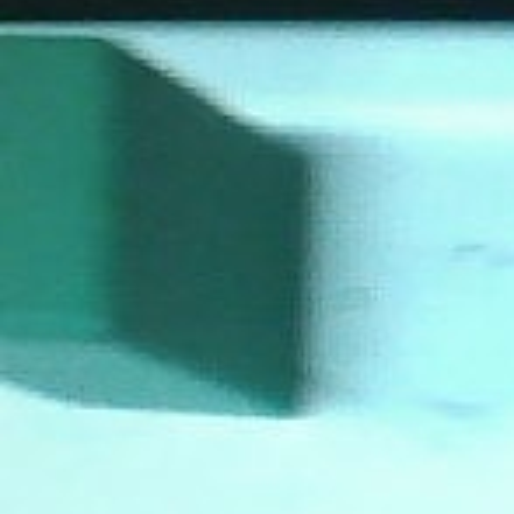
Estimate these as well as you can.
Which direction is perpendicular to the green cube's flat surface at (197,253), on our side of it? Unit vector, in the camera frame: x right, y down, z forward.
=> (0.80, 0.00, -0.60)
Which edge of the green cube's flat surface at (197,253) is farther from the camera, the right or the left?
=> The right edge.
